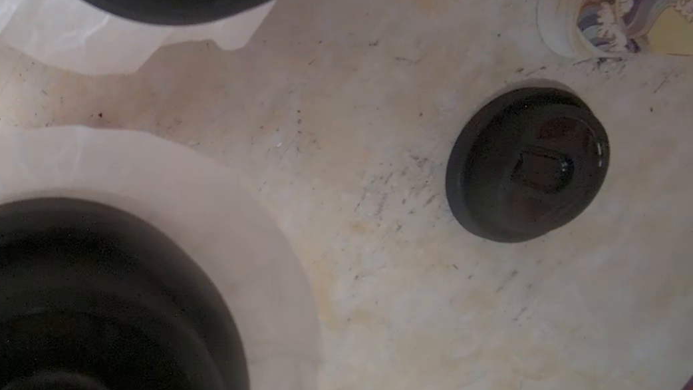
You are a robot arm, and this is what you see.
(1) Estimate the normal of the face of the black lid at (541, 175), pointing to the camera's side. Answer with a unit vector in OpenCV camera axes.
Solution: x=0.56, y=0.18, z=-0.81
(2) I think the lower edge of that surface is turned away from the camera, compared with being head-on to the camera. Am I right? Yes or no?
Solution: Yes
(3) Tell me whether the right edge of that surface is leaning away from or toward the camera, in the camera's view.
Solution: Away
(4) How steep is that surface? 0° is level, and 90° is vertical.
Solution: 1°
